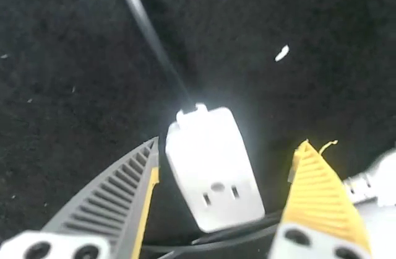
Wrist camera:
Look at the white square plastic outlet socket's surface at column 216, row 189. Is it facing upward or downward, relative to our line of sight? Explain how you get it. Normal (right, down, forward): x=-0.04, y=0.50, z=-0.87
Result: downward
